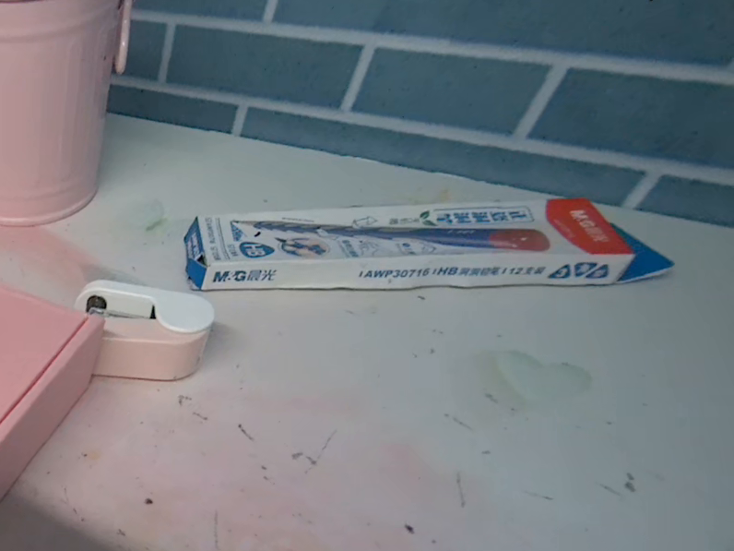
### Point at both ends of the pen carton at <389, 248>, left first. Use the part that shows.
<183, 254> and <681, 240>

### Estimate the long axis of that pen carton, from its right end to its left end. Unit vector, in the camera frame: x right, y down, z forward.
(-0.92, -0.08, -0.39)

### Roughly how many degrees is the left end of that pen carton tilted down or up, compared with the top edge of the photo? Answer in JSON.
{"direction": "down", "degrees": 2}

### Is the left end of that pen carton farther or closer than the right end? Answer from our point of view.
Closer

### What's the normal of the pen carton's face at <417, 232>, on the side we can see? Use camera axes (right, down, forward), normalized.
(0.28, -0.83, -0.48)

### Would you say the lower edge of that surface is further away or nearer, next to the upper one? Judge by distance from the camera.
Nearer

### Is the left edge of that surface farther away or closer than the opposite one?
Closer

